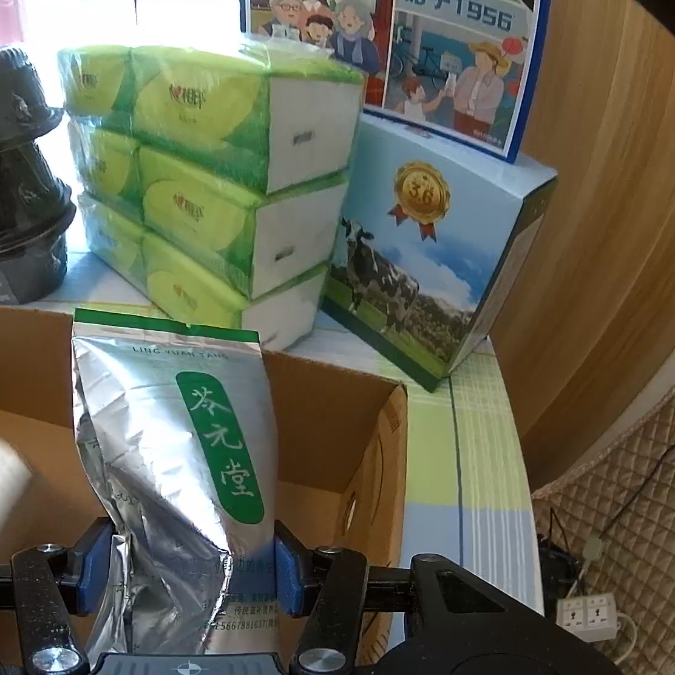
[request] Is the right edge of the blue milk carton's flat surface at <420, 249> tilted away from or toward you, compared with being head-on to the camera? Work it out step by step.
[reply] Normal (right, down, forward): [-0.61, 0.44, -0.66]
Result: toward me
